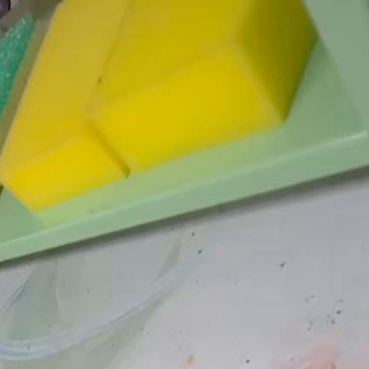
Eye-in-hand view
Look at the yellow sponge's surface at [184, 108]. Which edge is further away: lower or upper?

The lower edge.

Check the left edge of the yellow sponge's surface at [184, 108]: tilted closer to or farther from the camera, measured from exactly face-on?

Farther from the camera.

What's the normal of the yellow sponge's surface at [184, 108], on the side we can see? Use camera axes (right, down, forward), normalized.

(-0.34, 0.77, -0.53)

